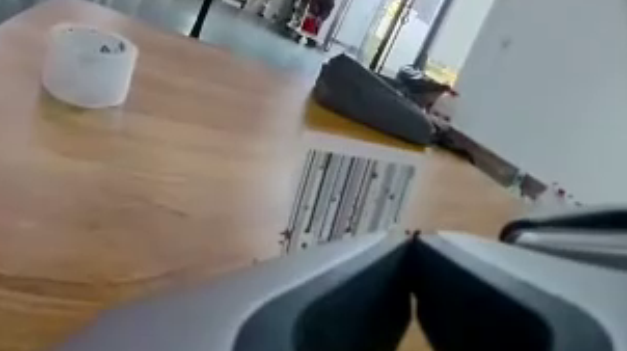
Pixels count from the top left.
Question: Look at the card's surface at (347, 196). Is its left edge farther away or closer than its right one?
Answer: Closer.

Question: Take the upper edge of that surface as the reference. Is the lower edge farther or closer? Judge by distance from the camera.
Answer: Farther.

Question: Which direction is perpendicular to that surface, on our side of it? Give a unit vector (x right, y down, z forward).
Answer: x=0.42, y=0.35, z=-0.84

